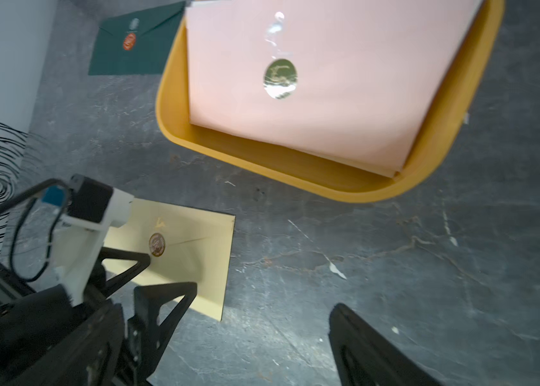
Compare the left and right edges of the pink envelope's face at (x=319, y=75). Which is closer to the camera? right
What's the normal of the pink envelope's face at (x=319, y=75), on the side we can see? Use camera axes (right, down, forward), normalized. x=-0.41, y=0.35, z=-0.84
